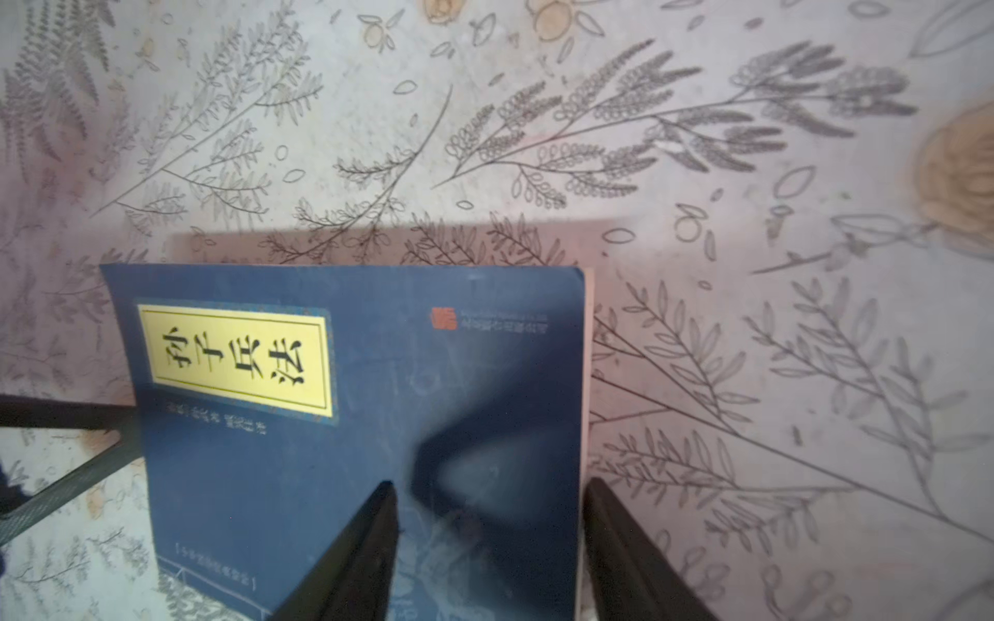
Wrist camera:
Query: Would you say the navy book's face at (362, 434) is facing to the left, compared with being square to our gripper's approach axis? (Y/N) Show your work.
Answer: Normal (right, down, forward): [-0.32, 0.14, -0.94]
Fingers: [-0.02, -0.47, 0.88]
Result: Y
